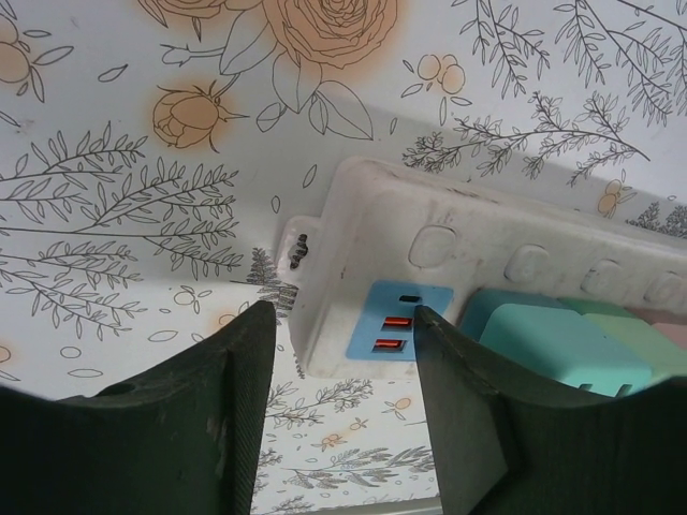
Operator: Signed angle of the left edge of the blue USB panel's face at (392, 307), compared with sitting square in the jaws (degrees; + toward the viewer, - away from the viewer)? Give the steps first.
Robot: Normal (right, down, forward): x=0.26, y=0.49, z=-0.83
Line between the fingertips: x=1.00, y=0.00, z=-0.01
Result: 16
